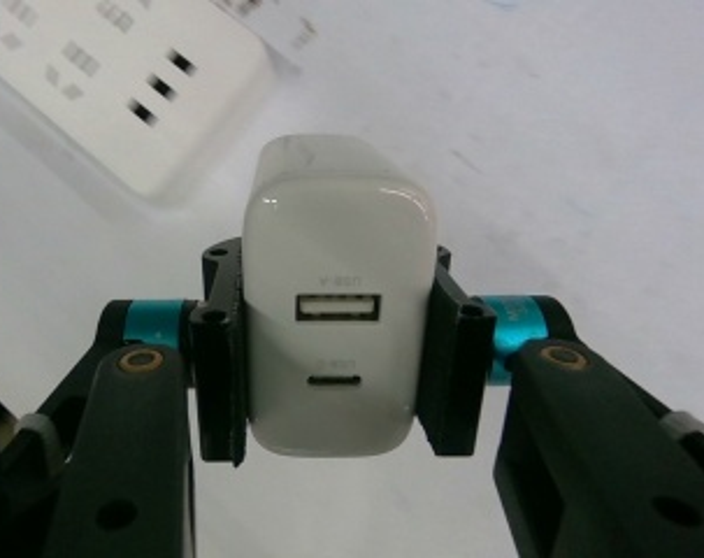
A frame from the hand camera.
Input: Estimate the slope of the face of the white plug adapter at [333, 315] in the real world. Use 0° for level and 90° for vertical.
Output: 23°
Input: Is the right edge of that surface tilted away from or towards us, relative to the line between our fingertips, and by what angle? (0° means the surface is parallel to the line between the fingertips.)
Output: 0°
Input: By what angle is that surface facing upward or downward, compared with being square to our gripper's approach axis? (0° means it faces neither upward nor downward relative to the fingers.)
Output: 0°
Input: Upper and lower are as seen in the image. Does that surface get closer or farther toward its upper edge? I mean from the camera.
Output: Closer
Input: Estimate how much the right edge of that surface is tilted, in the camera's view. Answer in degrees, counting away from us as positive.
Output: 8
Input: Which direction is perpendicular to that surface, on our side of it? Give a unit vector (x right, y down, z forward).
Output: [0.16, 0.32, -0.94]
